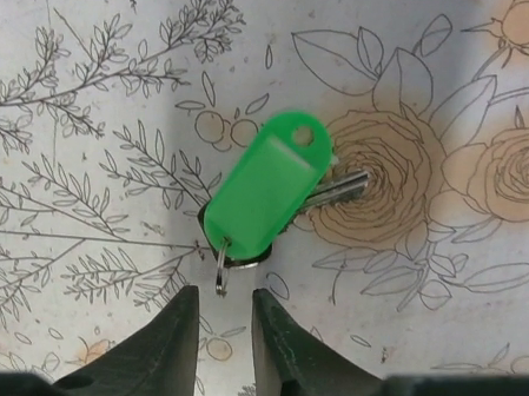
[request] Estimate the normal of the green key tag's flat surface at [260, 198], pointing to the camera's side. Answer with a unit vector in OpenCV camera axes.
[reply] (-0.16, 0.13, -0.98)
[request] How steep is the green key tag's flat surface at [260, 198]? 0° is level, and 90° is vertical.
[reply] 8°.
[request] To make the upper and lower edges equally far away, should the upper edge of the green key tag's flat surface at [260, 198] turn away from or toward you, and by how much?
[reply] Turn it away from me by 8°.
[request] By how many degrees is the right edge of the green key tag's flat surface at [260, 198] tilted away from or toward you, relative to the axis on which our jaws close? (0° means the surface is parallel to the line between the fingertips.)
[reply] Toward me by 13°.
